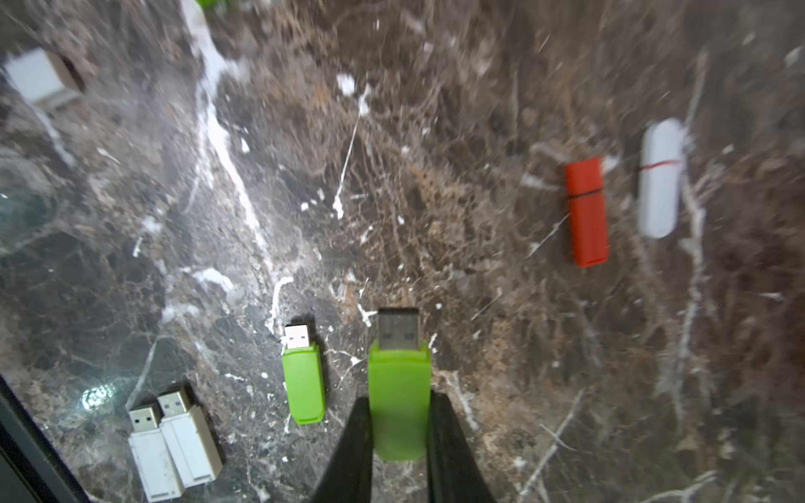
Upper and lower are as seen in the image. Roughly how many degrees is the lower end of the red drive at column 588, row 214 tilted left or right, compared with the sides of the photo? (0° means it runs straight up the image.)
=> 6° right
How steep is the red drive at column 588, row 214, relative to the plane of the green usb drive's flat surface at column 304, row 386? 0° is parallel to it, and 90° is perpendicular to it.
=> 1°
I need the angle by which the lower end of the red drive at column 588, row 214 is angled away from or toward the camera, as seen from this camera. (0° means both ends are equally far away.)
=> 10° away
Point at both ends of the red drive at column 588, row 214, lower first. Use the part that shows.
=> column 593, row 266 and column 582, row 160
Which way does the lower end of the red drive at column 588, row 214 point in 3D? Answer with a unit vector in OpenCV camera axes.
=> (0.23, 0.96, 0.18)
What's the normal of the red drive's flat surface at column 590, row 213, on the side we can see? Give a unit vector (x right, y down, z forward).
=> (0.06, 0.17, -0.98)
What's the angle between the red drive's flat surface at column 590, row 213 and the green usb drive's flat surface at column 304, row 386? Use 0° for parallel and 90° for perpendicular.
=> 4°
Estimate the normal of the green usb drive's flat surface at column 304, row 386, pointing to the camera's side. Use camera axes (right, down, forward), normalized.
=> (0.12, 0.18, -0.98)
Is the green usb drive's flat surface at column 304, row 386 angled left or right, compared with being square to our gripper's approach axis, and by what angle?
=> 7° right
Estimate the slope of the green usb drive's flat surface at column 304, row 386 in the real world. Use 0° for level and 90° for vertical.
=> 1°
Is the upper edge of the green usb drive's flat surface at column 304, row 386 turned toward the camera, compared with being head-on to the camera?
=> yes
